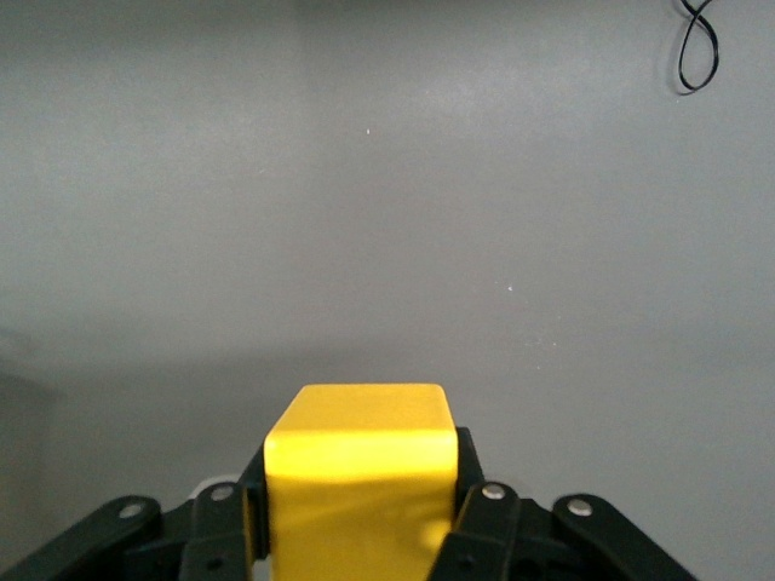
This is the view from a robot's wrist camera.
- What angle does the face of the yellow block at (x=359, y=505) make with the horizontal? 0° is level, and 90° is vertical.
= 10°
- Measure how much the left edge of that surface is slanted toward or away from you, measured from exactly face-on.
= 4° away from me
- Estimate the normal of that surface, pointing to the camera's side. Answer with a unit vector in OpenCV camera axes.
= (-0.01, 0.02, -1.00)
